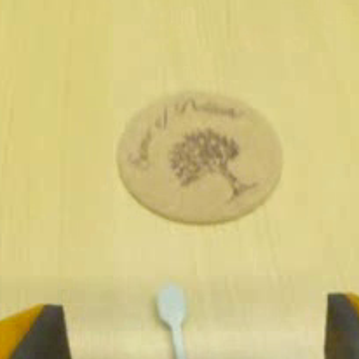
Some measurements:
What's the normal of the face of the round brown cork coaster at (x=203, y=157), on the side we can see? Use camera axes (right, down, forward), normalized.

[0.00, -0.49, -0.87]

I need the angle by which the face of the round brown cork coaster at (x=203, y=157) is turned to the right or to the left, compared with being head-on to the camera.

2 deg to the right

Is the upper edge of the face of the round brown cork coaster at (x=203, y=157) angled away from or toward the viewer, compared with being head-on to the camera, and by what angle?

32 deg away from the viewer

